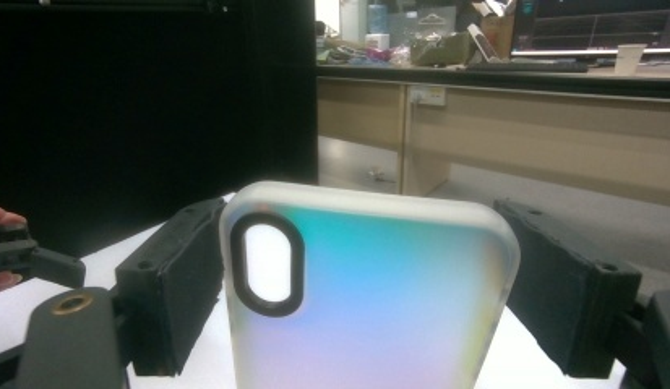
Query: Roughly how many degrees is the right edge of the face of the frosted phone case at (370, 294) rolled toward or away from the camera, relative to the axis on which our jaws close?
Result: 5° toward
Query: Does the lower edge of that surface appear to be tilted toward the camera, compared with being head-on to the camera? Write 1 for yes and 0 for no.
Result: 0
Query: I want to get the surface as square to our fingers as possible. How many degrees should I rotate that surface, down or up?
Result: turn it 3° up
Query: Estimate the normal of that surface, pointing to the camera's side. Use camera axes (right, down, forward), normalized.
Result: (-0.07, 0.35, -0.94)
